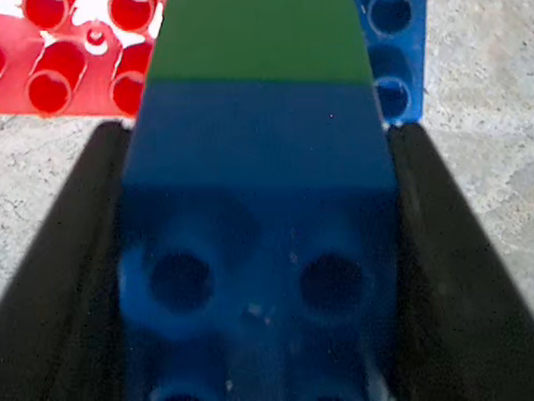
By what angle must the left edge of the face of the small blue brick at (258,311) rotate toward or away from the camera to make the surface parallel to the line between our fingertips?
Turn it away from the camera by 1°.
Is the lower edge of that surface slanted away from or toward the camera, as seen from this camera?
Away.
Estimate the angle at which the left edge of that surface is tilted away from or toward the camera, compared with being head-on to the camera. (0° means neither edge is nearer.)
Toward by 2°.
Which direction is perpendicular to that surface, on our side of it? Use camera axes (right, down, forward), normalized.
(0.05, 0.49, -0.87)
